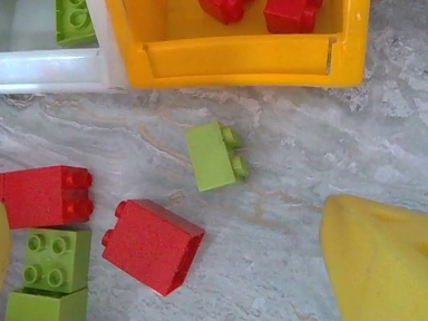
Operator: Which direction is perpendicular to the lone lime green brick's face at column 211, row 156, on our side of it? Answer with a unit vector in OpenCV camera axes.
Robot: [-0.22, -0.06, -0.97]
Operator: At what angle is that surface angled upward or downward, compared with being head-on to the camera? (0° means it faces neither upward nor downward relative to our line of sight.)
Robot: 4° up.
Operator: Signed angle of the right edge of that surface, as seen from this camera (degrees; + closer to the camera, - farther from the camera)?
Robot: 13
